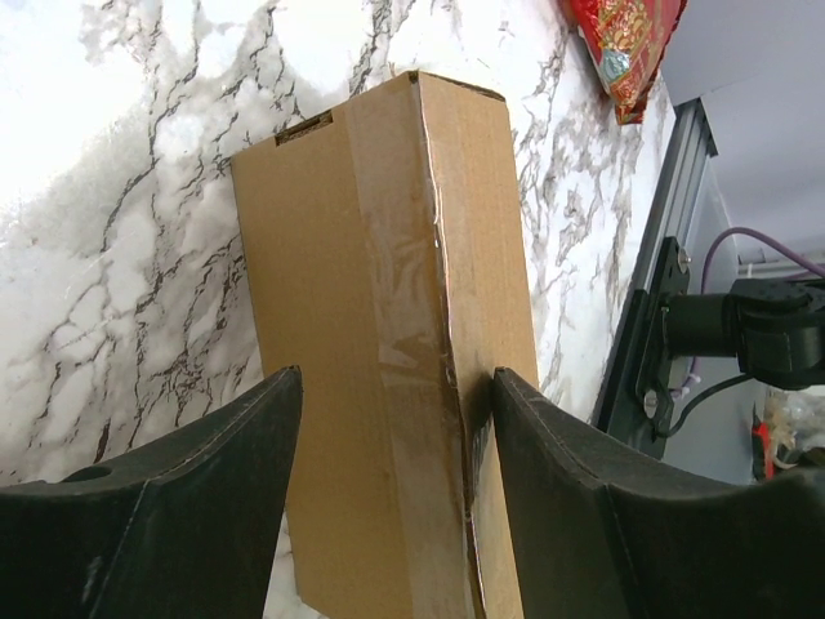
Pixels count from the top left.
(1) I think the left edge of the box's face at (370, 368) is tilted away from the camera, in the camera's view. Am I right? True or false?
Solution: true
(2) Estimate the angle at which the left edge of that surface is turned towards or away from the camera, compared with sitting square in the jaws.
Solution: 42° away from the camera
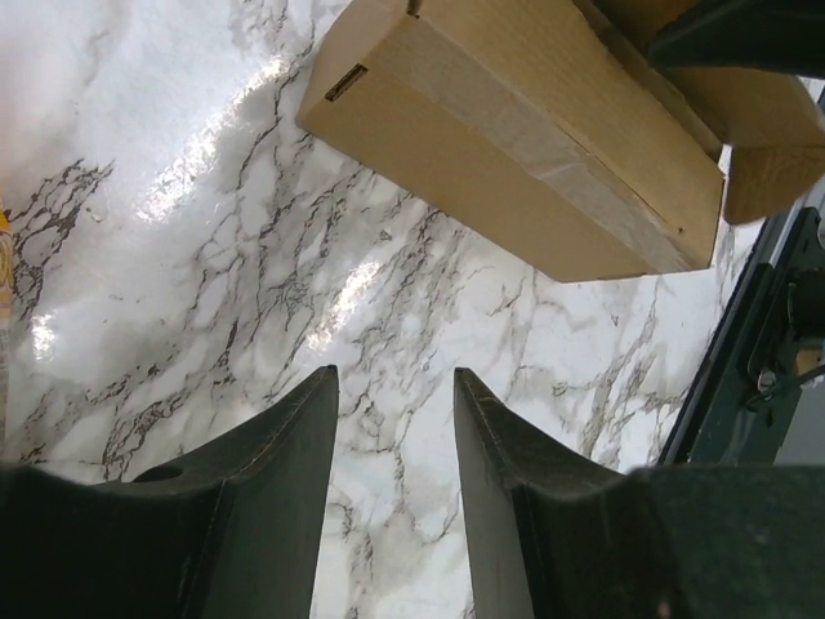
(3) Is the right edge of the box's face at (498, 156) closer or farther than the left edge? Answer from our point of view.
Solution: closer
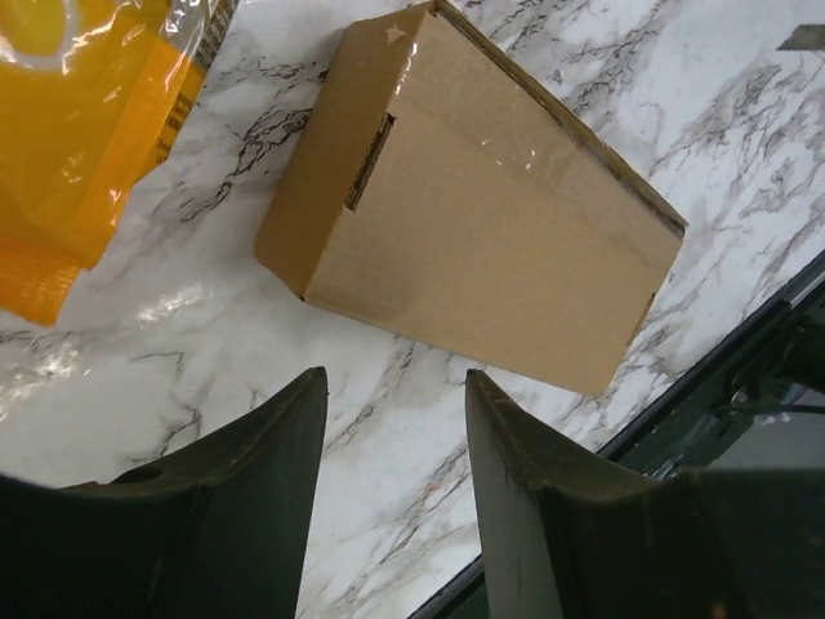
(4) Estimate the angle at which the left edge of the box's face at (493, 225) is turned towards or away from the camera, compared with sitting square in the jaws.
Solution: 31° towards the camera
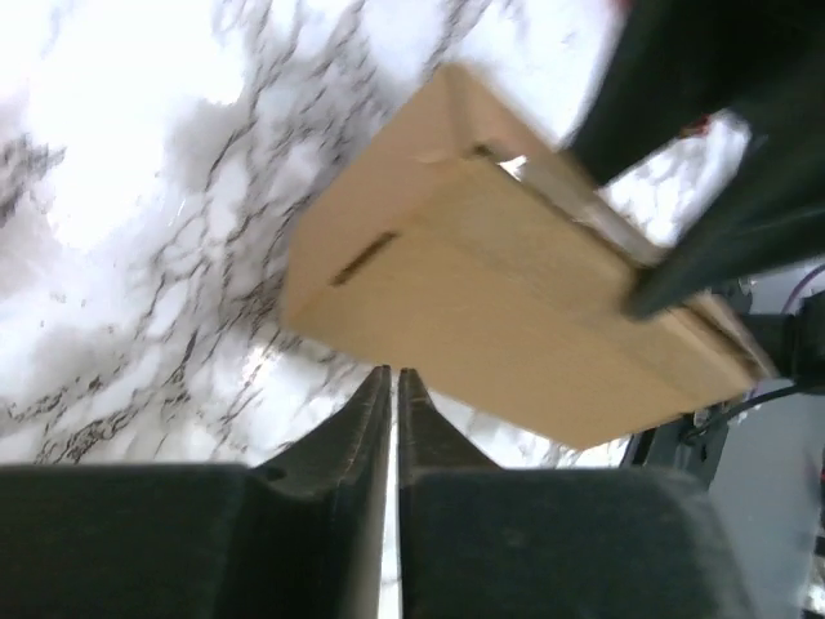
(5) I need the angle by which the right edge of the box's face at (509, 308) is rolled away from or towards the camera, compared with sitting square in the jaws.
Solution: 2° towards the camera
